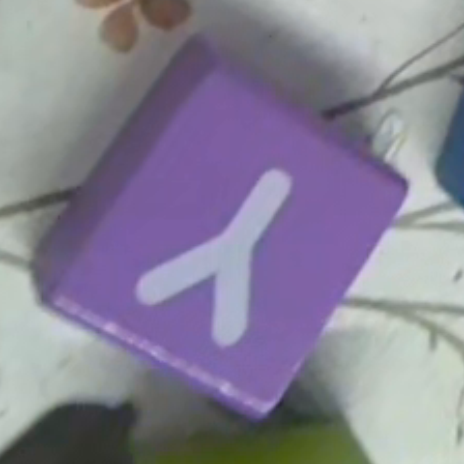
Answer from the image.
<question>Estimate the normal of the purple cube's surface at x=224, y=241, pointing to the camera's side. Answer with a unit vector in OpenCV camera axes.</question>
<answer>[0.19, 0.30, -0.94]</answer>
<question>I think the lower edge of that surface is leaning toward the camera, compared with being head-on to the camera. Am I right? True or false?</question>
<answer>False</answer>
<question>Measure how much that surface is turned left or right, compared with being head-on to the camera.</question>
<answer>Right by 11°</answer>
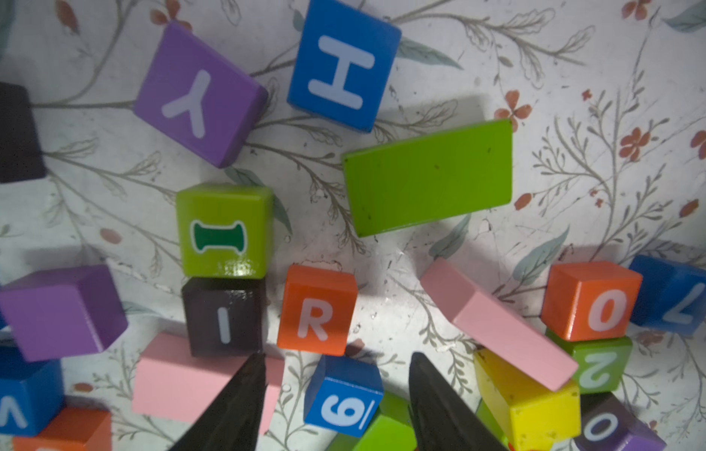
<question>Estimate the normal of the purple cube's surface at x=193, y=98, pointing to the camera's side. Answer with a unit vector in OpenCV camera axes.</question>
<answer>[0.09, 0.24, -0.97]</answer>
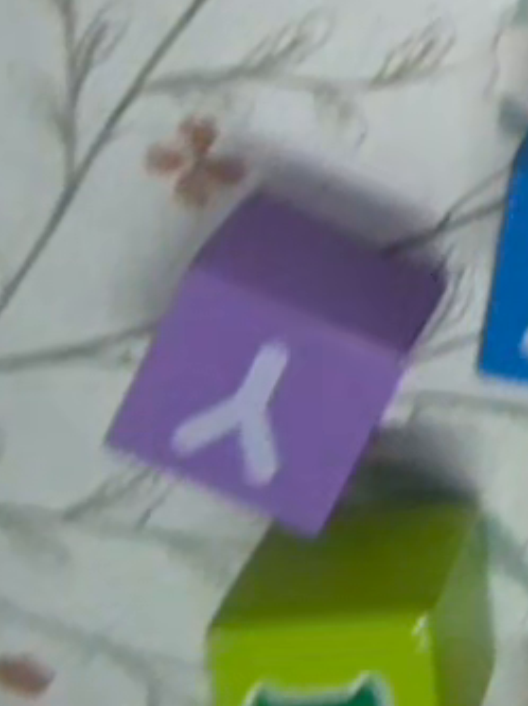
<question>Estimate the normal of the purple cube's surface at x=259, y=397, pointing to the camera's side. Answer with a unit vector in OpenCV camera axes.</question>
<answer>[-0.41, 0.52, -0.75]</answer>
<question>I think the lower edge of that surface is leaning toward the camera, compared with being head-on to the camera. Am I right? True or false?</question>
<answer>False</answer>
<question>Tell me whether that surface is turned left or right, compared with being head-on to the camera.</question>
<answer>Left</answer>
